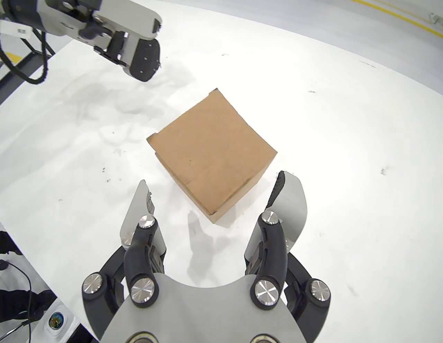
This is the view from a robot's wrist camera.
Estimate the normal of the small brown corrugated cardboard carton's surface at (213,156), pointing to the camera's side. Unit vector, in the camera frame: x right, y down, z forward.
x=0.06, y=-0.24, z=-0.97
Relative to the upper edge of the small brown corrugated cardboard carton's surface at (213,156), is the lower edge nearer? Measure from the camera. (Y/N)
Y
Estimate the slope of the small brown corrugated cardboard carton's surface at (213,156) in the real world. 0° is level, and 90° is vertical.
10 degrees
